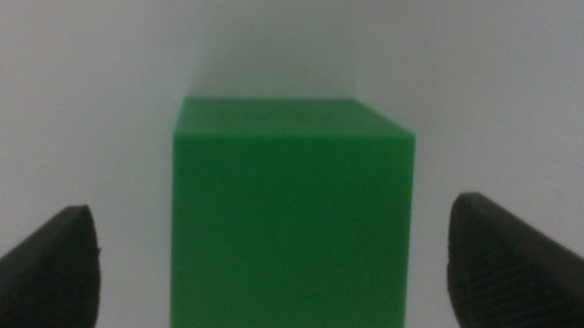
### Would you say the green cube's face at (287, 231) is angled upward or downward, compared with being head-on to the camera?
Down.

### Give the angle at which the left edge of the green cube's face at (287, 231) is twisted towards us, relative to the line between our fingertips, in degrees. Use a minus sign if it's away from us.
6

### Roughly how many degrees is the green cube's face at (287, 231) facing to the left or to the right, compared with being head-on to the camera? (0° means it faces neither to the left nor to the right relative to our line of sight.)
9 deg right.

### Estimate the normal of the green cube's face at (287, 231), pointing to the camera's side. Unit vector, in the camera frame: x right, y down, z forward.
[0.15, 0.17, -0.97]

